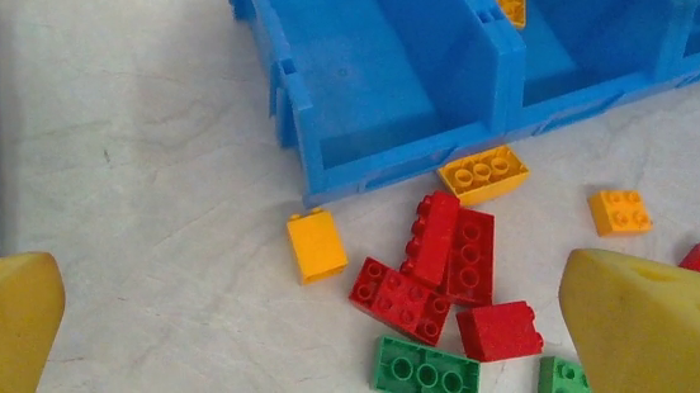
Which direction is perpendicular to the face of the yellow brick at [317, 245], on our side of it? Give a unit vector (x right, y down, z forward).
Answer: [0.15, -0.30, -0.94]
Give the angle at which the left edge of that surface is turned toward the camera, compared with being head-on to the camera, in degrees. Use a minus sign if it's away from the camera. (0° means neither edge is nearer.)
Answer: 5
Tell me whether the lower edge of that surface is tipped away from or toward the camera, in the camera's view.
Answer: Toward
